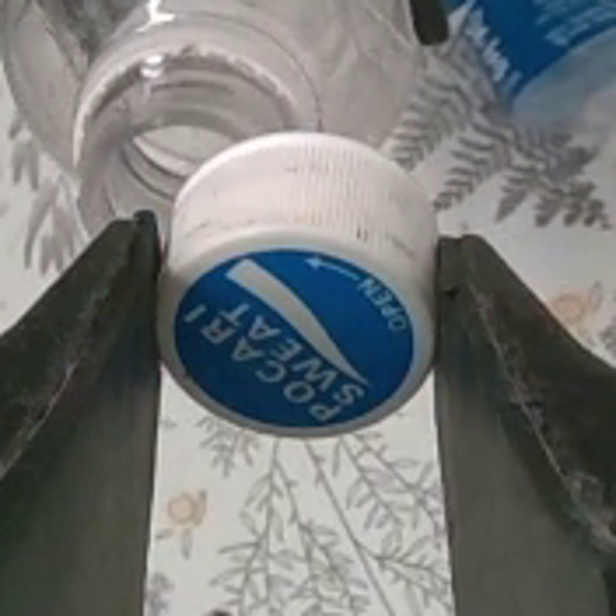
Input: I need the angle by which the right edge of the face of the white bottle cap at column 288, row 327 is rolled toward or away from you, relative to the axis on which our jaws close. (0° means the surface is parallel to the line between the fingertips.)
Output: toward by 4 degrees
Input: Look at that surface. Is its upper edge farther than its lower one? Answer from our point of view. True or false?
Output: false
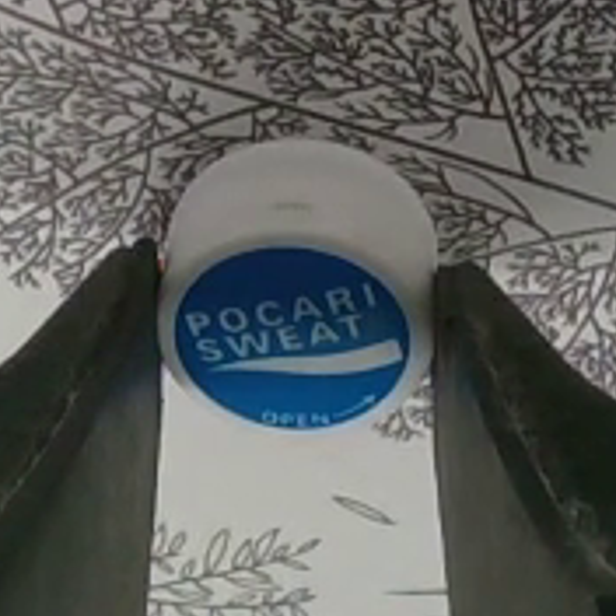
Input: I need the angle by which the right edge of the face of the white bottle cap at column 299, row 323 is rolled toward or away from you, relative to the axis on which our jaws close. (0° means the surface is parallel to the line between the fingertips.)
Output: away by 3 degrees
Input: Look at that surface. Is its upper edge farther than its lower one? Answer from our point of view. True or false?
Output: false
